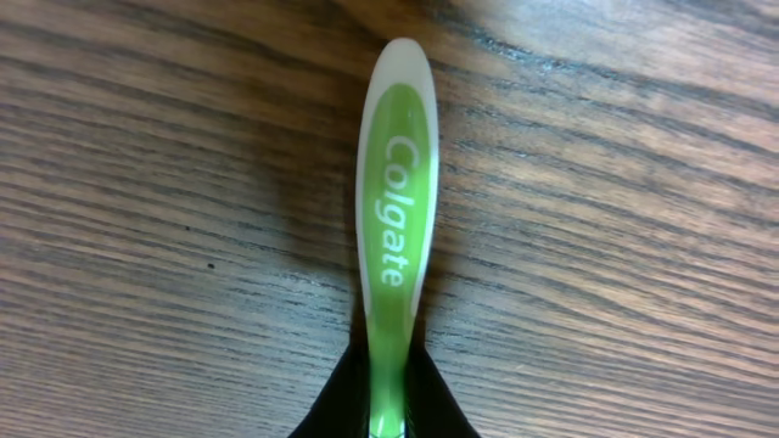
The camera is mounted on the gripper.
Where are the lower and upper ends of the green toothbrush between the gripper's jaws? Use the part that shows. (383, 437) and (407, 39)
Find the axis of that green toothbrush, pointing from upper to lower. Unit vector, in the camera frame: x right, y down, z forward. [-0.05, 0.92, 0.39]
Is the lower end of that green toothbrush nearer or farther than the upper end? Farther.
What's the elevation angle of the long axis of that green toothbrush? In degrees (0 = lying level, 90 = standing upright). 7°.
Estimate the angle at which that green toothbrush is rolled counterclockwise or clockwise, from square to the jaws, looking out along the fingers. 2° clockwise.
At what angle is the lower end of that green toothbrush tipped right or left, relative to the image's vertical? 3° left.
